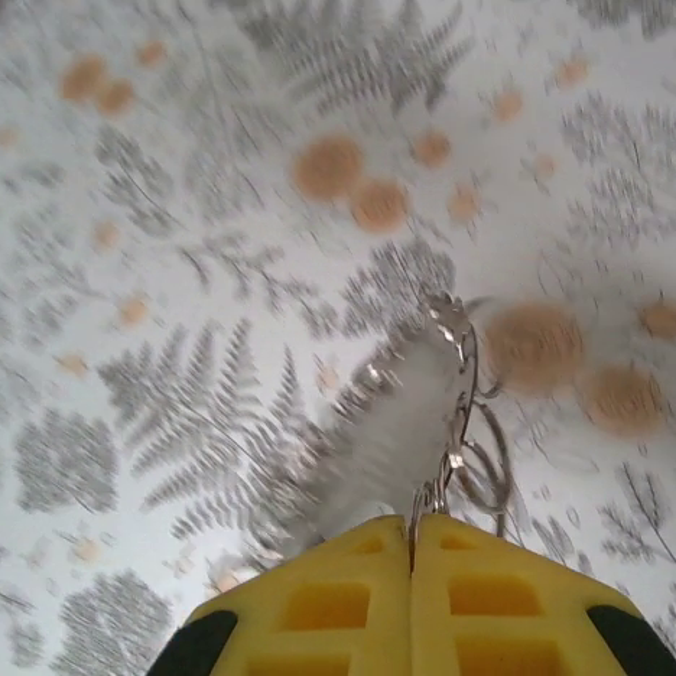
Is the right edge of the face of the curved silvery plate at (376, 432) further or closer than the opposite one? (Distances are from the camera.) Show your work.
Normal (right, down, forward): (-0.39, -0.33, -0.86)
Result: closer
